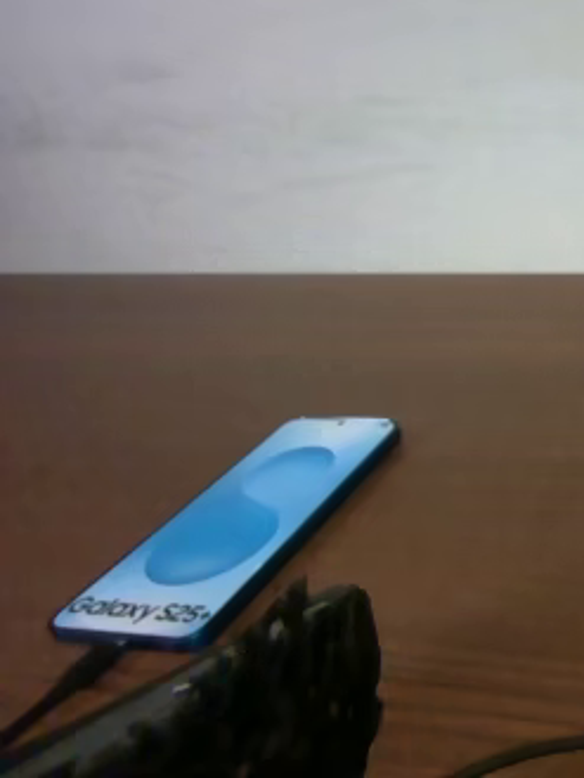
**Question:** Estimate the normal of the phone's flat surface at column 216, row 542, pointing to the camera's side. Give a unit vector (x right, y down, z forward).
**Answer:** x=-0.30, y=-0.86, z=-0.41

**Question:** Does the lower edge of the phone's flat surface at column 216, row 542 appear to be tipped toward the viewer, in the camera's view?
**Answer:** Yes.

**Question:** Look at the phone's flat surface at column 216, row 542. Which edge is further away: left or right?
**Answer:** Left.

